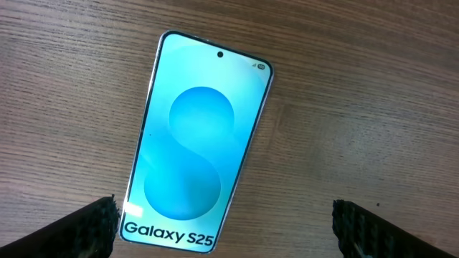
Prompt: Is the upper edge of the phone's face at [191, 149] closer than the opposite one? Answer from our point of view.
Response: yes

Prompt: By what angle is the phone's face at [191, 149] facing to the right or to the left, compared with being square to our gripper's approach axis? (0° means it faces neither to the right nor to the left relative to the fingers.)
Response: to the right by 7°

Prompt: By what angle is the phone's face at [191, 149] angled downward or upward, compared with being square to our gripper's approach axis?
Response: upward by 11°

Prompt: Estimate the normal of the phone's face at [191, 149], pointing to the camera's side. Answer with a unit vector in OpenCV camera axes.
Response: x=0.11, y=0.25, z=-0.96

